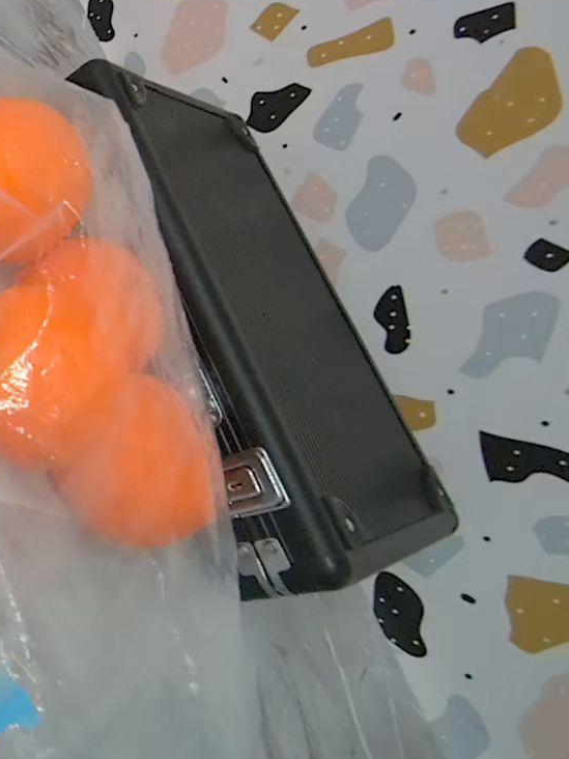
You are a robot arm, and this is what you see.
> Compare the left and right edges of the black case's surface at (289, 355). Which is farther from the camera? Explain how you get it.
Normal (right, down, forward): x=0.88, y=-0.37, z=-0.31
Result: right
